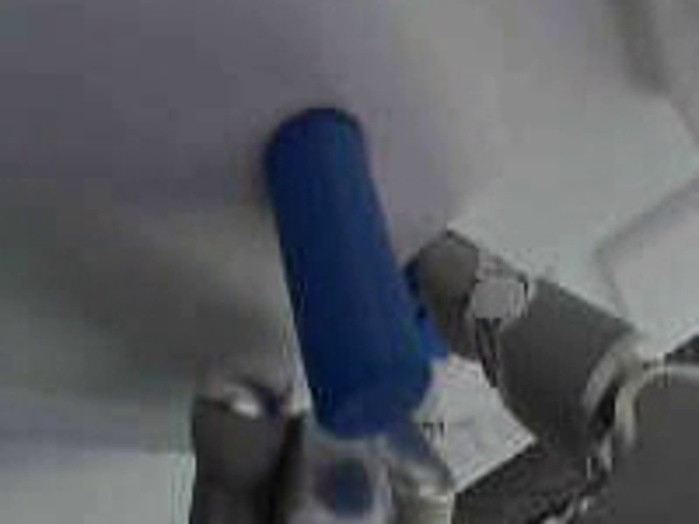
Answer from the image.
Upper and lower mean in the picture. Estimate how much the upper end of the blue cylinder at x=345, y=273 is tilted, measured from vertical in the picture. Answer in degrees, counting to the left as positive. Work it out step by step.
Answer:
Ends: upper x=301, y=114; lower x=391, y=426
Result: 16
